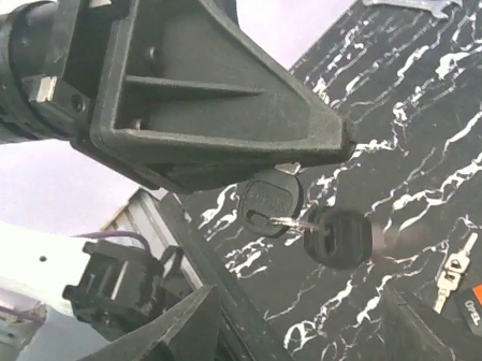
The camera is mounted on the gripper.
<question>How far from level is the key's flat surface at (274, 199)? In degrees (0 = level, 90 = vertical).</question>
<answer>27 degrees</answer>
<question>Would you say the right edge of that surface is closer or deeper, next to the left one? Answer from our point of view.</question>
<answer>closer</answer>
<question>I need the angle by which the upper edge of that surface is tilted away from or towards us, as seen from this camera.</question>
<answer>away by 17 degrees</answer>
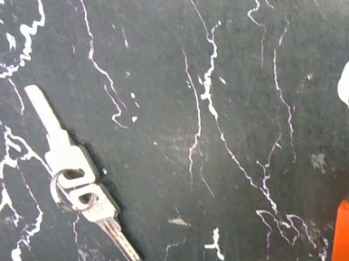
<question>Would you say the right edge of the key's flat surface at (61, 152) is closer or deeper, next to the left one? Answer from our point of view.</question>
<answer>closer</answer>
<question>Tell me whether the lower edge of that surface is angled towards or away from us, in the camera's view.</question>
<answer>away</answer>
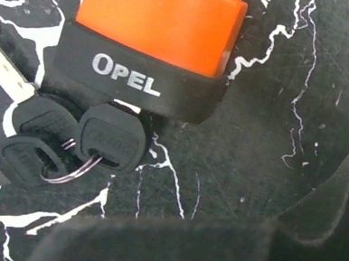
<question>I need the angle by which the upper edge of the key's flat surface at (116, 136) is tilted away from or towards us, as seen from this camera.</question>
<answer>towards by 19 degrees</answer>
